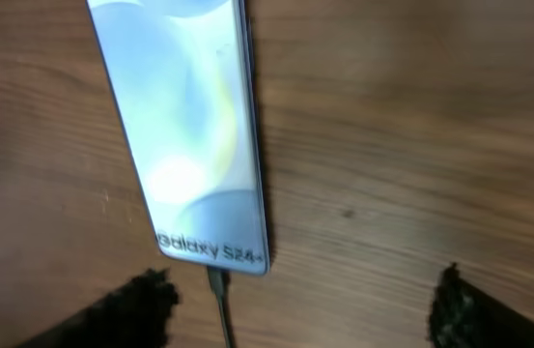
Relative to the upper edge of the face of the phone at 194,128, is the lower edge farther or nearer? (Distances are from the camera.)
farther
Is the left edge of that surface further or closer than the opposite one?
further
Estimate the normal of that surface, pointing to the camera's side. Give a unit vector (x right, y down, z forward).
[-0.38, 0.40, -0.84]
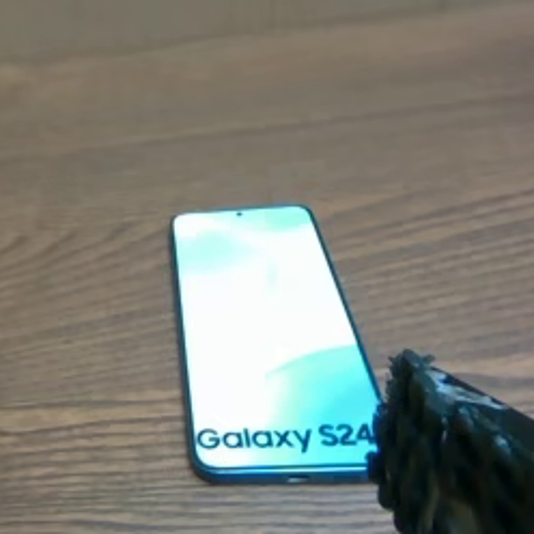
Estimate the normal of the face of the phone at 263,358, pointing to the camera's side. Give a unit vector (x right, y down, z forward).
[0.02, -0.75, -0.66]
